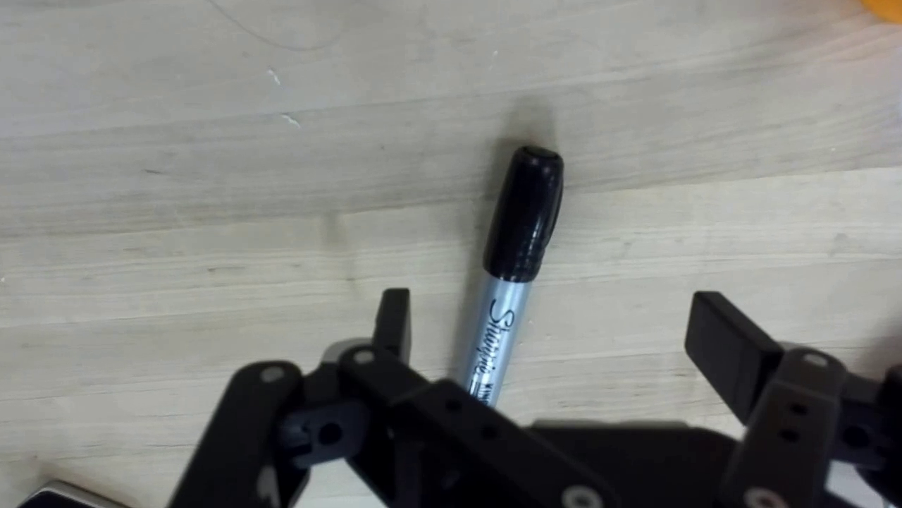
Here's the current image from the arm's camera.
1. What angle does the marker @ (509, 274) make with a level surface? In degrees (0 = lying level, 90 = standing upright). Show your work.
Ends: upper (540, 147); lower (478, 402)
Axis, lower to upper (right, down, forward): (0.15, -0.86, -0.48)
Up: (-0.01, 0.46, -0.89)
Result: 2 degrees.
